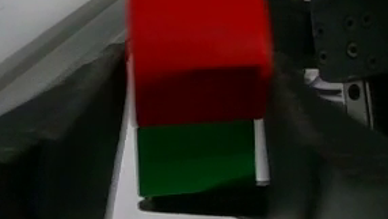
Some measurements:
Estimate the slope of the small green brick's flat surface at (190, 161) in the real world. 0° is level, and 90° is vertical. 60 deg
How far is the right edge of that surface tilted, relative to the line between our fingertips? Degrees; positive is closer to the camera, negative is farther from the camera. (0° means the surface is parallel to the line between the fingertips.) -5
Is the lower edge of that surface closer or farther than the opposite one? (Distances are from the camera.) farther
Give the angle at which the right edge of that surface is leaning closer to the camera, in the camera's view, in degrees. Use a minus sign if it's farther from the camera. -3
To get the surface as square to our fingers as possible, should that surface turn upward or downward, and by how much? turn it 34 deg downward
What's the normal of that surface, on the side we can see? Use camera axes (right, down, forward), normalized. [0.05, 0.48, -0.88]
